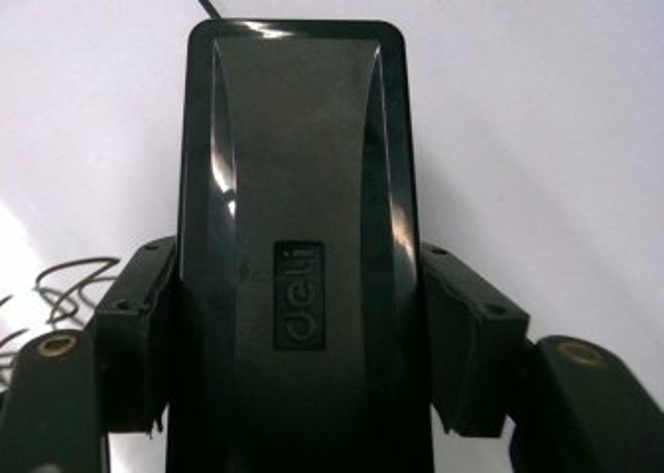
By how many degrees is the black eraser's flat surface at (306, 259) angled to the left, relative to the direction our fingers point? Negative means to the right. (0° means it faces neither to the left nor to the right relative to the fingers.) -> 2
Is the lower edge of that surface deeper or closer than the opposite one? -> closer
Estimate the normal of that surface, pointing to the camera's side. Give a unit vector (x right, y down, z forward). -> x=0.16, y=-0.20, z=-0.97
